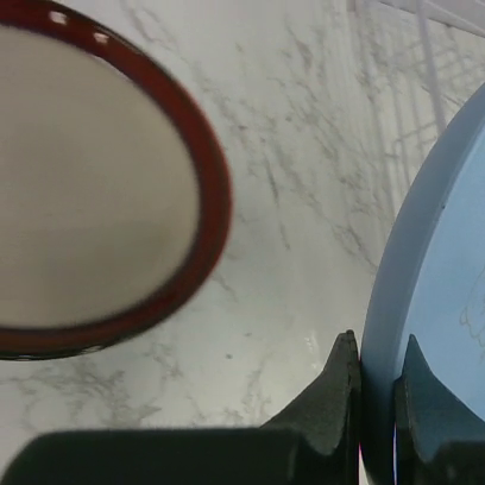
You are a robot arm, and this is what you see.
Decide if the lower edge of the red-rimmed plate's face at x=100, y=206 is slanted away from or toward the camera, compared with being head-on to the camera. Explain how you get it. Normal (right, down, forward): [0.39, -0.25, -0.89]
Result: toward the camera
